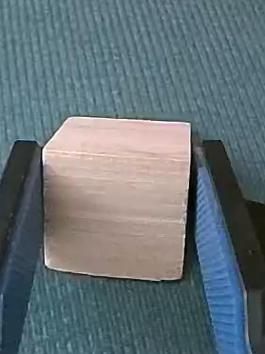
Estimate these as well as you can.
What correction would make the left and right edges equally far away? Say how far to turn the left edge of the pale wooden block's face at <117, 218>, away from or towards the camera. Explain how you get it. Normal (right, down, forward): x=-0.10, y=0.42, z=-0.90
Result: turn it towards the camera by 8°
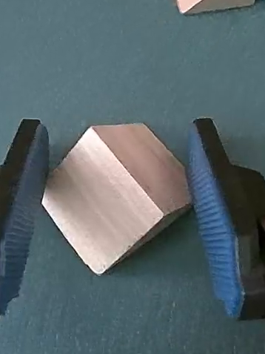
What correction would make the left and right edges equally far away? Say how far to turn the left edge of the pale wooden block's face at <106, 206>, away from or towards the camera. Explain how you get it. Normal (right, down, forward): x=-0.46, y=0.14, z=-0.88
Result: turn it towards the camera by 31°
